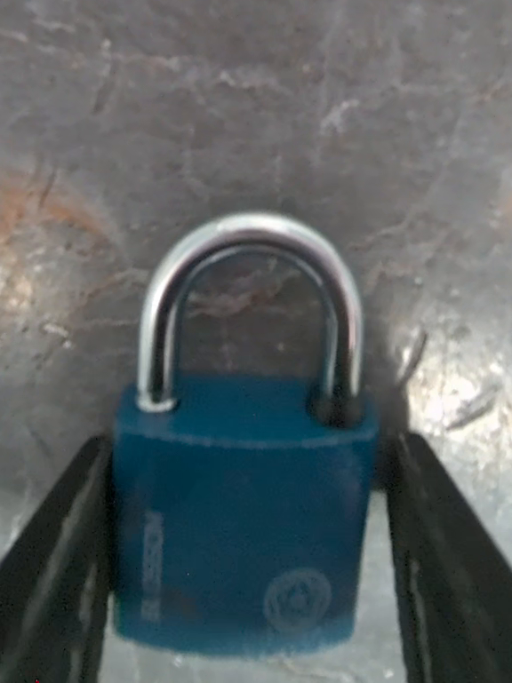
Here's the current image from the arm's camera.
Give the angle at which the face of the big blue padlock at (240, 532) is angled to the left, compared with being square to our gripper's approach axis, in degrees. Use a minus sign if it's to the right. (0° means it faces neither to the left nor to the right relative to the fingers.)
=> -4
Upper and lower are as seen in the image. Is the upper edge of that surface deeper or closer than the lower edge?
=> closer
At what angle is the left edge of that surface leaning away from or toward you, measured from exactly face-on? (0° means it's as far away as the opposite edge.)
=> toward me by 4 deg
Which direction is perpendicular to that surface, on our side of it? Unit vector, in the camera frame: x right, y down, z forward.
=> x=0.08, y=0.42, z=-0.91
